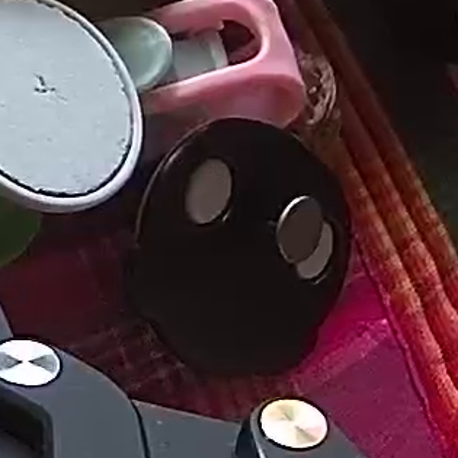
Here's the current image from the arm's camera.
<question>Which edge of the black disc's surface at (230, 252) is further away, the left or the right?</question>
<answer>right</answer>
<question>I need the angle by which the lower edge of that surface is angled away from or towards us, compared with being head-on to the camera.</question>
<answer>away by 6°</answer>
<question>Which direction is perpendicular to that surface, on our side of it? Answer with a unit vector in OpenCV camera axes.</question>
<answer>[0.58, 0.06, -0.81]</answer>
